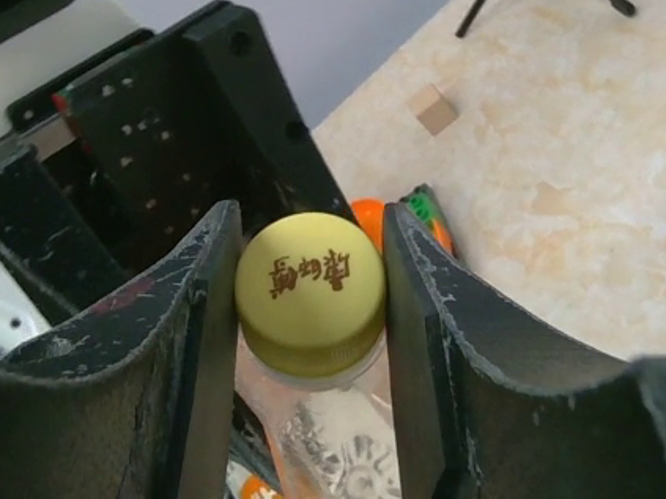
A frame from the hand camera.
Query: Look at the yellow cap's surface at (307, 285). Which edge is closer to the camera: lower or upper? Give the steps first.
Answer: Normal (right, down, forward): x=0.01, y=-0.40, z=-0.92
Result: Lower
